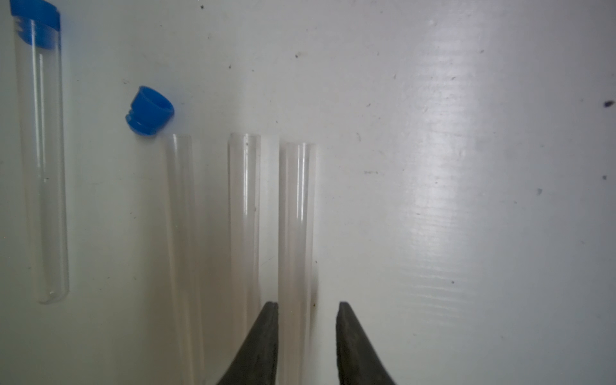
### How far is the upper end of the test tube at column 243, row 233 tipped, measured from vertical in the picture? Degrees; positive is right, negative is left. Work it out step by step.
Ends: upper column 243, row 133; lower column 244, row 350
Result: 0

